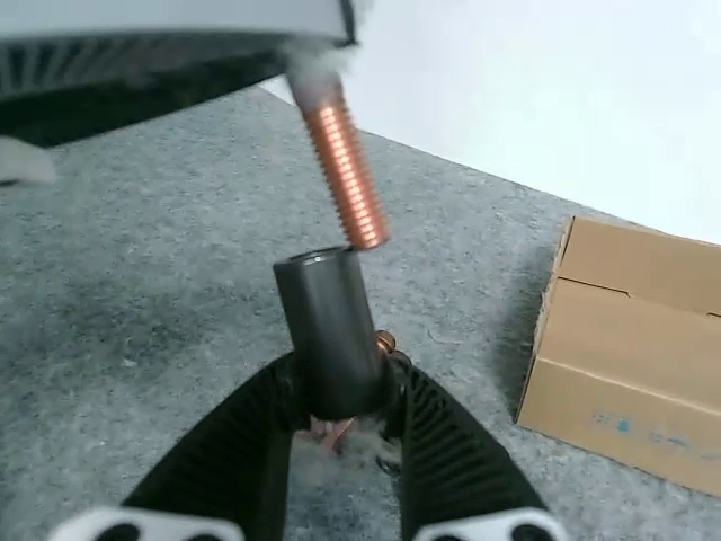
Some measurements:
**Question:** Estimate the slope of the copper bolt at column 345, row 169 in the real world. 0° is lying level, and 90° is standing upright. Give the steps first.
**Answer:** Ends: upper column 318, row 85; lower column 371, row 248
Axis, lower to upper (right, down, forward): (-0.31, -0.93, -0.17)
Up: (0.01, -0.82, -0.57)
Result: 60 degrees

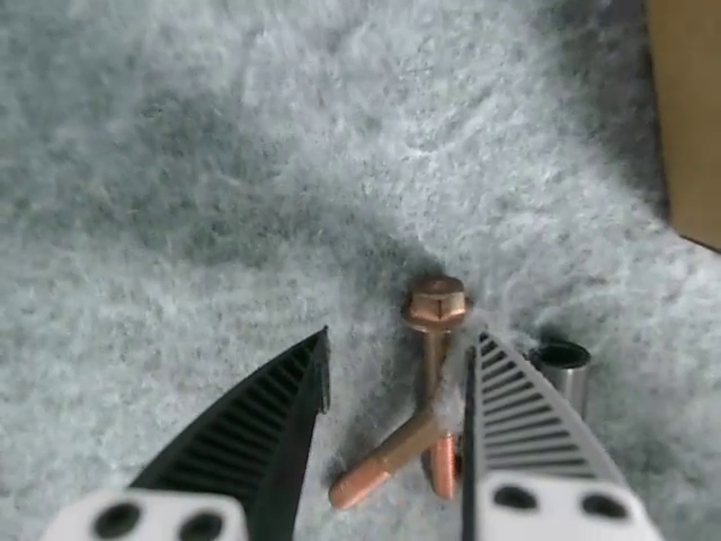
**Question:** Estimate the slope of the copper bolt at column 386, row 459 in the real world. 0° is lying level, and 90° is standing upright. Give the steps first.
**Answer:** Ends: left column 332, row 505; right column 438, row 417
Axis, right to left (right, down, forward): (-0.62, 0.68, 0.40)
Up: (-0.03, 0.31, -0.95)
Result: 9 degrees

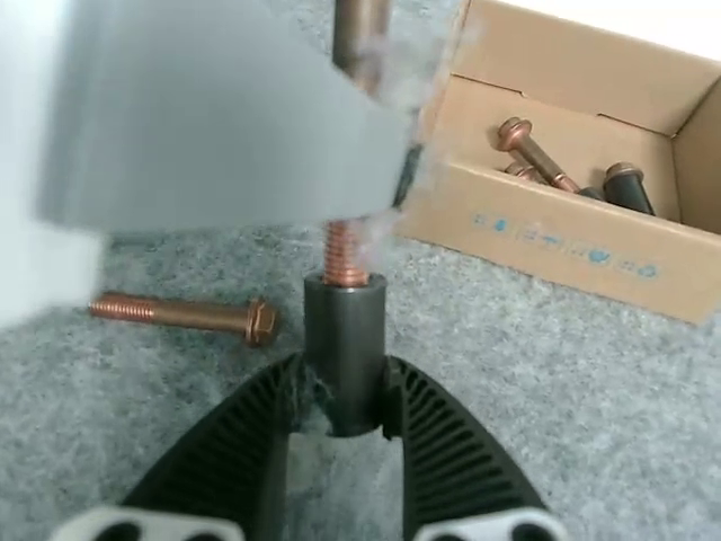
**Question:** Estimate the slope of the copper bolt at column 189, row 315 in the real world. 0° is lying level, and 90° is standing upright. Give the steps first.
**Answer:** Ends: right column 277, row 325; left column 90, row 303
Axis, left to right (right, down, forward): (0.99, 0.11, -0.04)
Up: (0.12, -0.61, -0.79)
Result: 4 degrees

